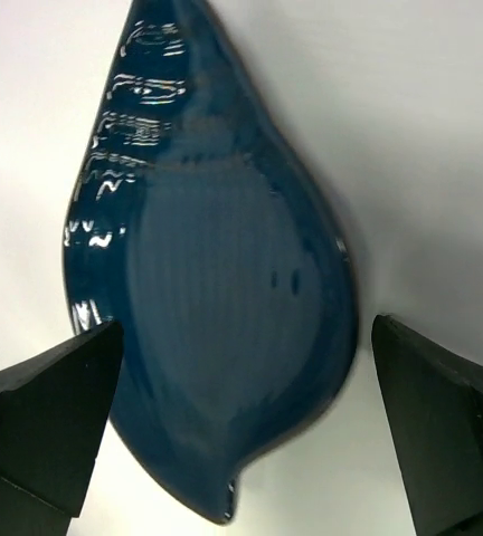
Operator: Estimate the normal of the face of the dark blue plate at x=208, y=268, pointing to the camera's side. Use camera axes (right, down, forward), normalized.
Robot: (-0.57, 0.16, -0.81)
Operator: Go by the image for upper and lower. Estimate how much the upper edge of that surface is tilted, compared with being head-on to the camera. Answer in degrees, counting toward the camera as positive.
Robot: 12
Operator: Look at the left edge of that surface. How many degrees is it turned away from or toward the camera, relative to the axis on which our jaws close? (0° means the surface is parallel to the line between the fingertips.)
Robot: 32 degrees away from the camera
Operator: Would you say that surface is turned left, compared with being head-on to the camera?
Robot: yes
